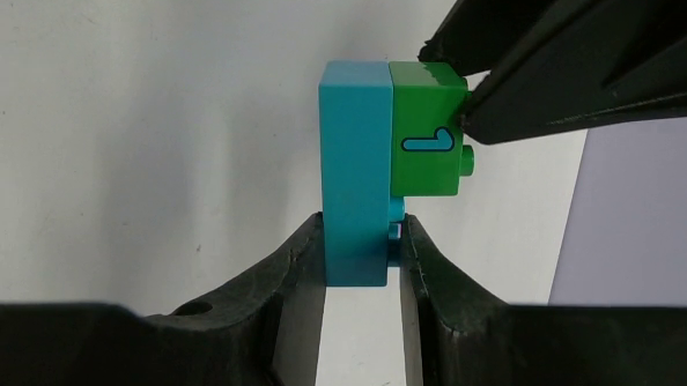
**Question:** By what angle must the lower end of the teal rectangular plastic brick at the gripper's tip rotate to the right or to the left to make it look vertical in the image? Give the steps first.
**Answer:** Ends: lower 357,286; upper 356,62
Result: 0°

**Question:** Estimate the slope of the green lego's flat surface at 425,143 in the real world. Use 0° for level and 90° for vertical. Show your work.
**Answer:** Normal (right, down, forward): (0.00, 0.44, -0.90)
Up: (0.63, 0.28, -0.73)
Result: 39°

